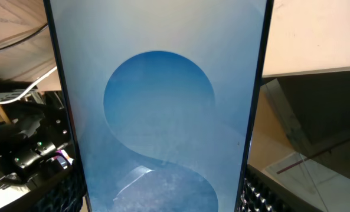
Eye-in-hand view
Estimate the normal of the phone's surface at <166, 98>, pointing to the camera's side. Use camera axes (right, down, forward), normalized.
x=0.04, y=0.32, z=-0.95
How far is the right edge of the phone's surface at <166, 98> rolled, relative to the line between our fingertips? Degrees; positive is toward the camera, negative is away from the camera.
1
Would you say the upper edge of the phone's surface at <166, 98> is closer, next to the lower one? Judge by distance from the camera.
Yep
